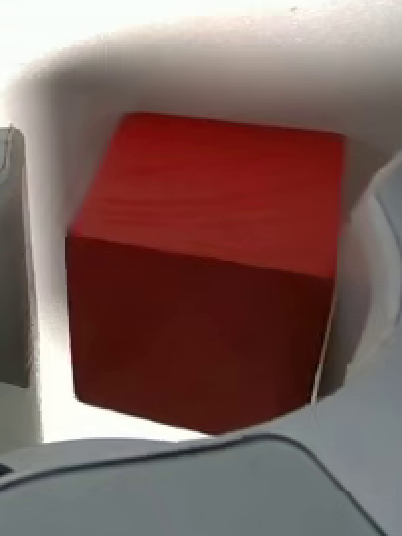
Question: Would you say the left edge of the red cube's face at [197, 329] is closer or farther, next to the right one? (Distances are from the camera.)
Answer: farther

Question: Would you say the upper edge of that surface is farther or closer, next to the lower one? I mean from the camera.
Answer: closer

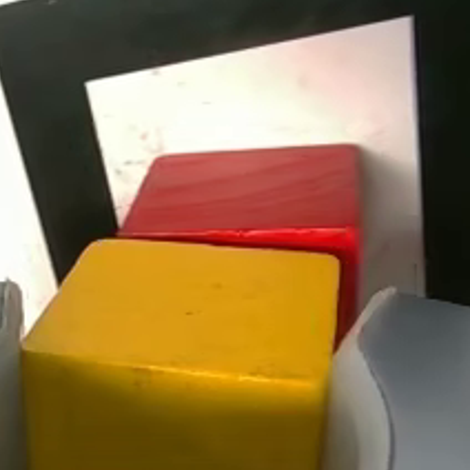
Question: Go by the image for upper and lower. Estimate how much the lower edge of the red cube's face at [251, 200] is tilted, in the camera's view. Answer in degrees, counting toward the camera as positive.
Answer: 68

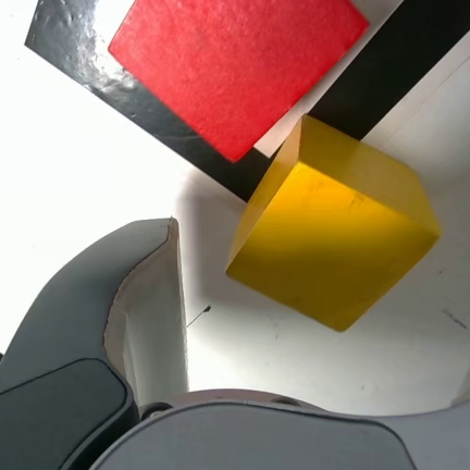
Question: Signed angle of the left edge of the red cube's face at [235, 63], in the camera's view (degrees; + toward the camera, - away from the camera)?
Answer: -7

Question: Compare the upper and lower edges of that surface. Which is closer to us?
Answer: upper

